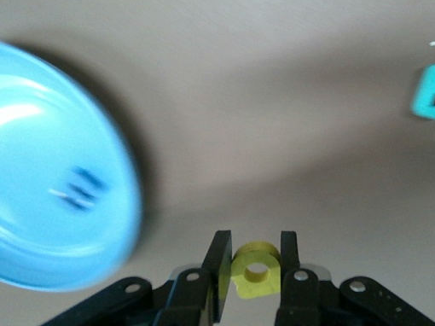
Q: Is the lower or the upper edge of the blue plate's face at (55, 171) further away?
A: lower
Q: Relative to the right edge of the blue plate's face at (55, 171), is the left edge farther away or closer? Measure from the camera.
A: farther away
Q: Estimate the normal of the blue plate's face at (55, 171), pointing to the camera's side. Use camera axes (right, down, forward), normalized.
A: [-0.34, 0.38, -0.86]
